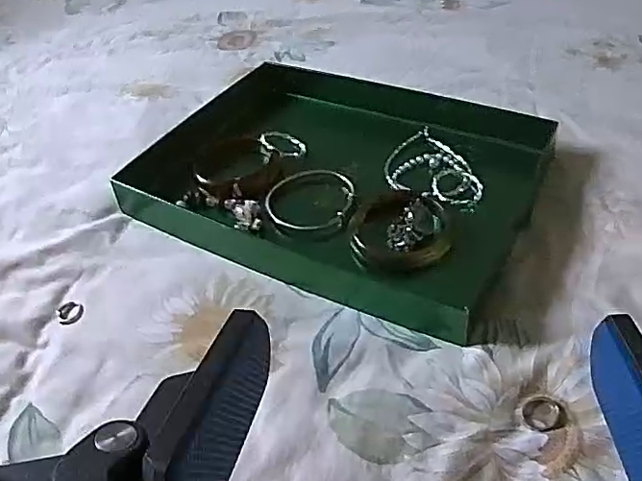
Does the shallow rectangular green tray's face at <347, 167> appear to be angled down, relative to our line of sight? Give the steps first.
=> Normal (right, down, forward): [-0.10, -0.73, -0.68]
Result: No.
